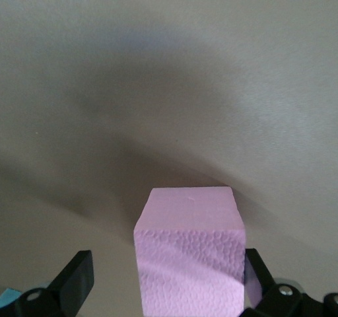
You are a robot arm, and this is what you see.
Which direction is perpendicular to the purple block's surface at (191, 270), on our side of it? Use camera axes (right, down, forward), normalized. x=-0.11, y=0.24, z=-0.96
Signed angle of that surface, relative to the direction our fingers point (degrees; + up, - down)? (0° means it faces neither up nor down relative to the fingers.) -7
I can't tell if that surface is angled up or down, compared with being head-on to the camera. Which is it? down
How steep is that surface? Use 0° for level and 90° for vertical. 1 degree
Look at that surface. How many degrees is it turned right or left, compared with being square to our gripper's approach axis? left by 3 degrees
